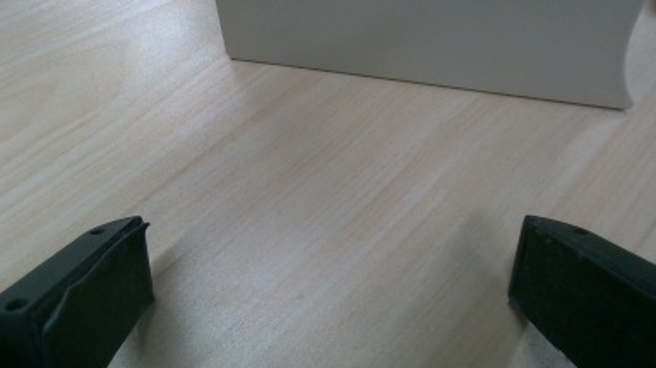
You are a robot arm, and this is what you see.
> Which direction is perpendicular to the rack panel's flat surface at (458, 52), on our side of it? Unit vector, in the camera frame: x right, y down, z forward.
[-0.14, 0.80, -0.59]
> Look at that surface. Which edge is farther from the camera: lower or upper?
The lower edge.
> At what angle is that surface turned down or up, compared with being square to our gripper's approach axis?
Down by 40°.
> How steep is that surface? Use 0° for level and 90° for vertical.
85°.
